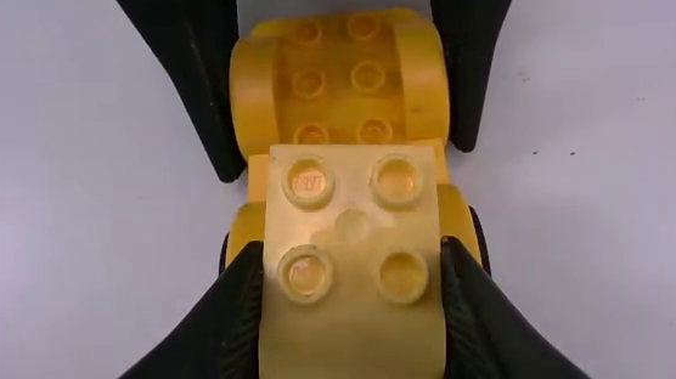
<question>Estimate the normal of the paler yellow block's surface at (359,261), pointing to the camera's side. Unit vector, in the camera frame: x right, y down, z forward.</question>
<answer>x=-0.03, y=-0.13, z=-0.99</answer>
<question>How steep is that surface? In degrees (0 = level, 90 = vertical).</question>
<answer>6 degrees.</answer>
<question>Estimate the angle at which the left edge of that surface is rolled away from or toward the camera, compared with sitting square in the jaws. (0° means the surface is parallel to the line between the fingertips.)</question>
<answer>0 degrees.</answer>
